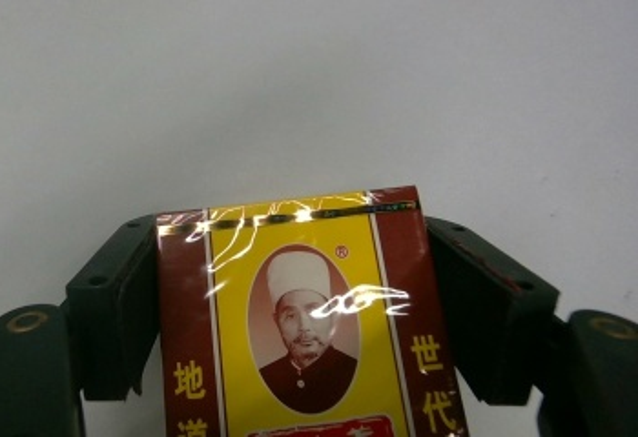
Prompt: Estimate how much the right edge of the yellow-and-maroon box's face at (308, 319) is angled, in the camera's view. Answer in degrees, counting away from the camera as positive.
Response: 7

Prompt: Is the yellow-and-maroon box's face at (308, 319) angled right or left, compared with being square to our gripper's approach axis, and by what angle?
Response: 1° left

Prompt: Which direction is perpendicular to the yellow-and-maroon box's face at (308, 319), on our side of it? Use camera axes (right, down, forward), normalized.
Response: (0.14, -0.26, -0.95)

